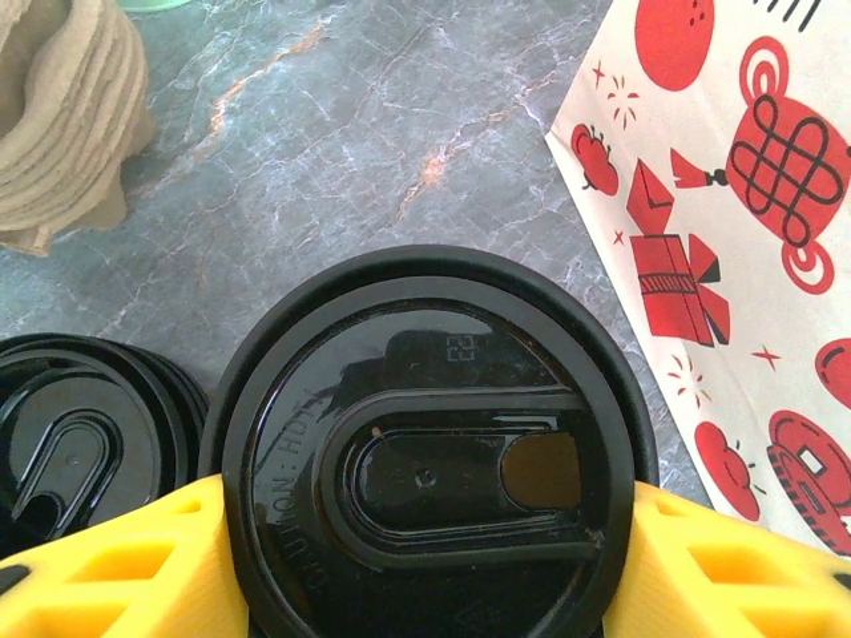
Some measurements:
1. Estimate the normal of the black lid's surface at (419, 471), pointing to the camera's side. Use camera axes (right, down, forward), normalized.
x=0.02, y=-0.15, z=-0.99
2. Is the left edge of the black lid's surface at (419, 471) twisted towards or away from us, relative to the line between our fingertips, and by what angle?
2 degrees towards us
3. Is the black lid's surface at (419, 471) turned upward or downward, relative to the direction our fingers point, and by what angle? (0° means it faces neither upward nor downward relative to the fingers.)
35 degrees upward
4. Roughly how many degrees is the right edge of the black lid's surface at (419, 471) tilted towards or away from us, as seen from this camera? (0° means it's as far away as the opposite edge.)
0 degrees
